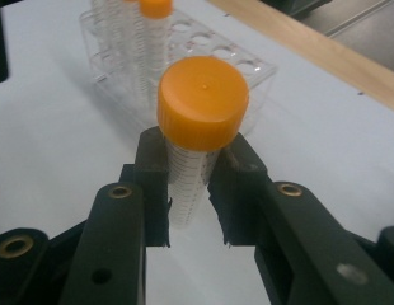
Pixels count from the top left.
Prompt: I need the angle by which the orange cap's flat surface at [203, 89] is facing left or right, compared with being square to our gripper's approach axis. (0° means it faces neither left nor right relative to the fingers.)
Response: Right by 1 degree.

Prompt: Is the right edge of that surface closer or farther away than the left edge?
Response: Farther away.

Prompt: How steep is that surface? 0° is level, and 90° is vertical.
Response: 10 degrees.

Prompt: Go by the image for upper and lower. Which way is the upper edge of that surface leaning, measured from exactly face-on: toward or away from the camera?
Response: Away.

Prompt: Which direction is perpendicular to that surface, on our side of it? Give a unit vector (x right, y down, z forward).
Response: (0.11, -0.42, -0.90)

